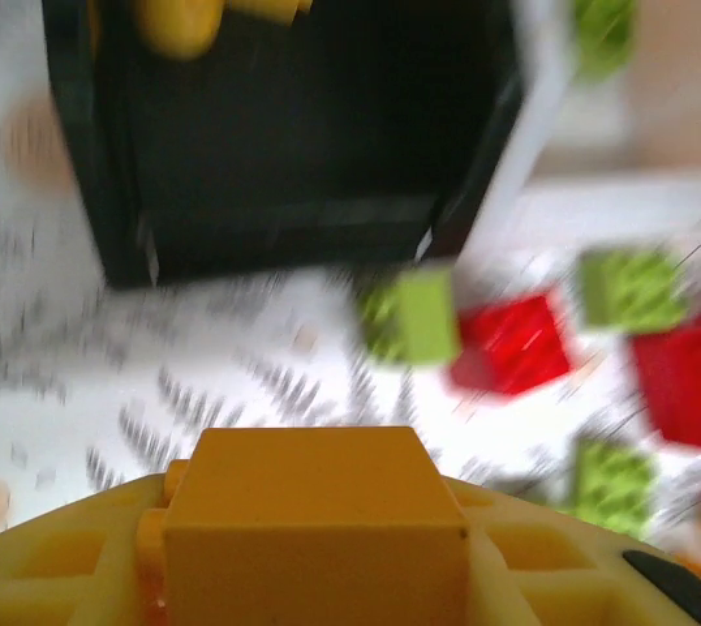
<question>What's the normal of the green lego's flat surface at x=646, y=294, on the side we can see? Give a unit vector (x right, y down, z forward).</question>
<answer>x=0.24, y=-0.04, z=-0.97</answer>
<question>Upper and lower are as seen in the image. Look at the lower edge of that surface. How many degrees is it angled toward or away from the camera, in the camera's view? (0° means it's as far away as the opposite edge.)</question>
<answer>Toward by 6°.</answer>
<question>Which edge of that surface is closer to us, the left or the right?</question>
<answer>Left.</answer>
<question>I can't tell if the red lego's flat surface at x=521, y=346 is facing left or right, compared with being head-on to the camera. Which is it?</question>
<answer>Right.</answer>
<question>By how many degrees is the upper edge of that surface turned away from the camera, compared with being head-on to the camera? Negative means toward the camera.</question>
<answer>0</answer>
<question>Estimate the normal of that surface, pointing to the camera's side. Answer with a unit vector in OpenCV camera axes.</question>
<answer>x=0.23, y=-0.06, z=-0.97</answer>
